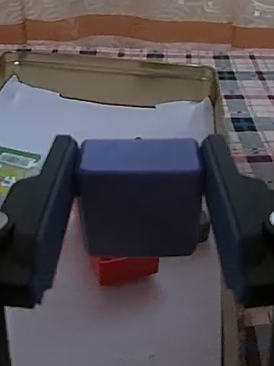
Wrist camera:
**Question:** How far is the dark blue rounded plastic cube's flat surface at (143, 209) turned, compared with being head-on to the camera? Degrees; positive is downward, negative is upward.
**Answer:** 47

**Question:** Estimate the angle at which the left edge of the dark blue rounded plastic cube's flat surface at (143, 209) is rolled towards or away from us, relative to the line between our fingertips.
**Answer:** Away by 3°

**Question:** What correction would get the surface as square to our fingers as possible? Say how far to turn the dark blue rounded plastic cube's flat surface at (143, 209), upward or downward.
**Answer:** Turn it up by 8°

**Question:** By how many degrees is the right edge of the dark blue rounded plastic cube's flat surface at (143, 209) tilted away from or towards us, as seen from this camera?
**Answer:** Towards by 3°

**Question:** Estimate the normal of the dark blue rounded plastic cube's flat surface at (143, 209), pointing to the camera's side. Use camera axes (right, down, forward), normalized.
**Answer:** x=-0.05, y=0.68, z=-0.73

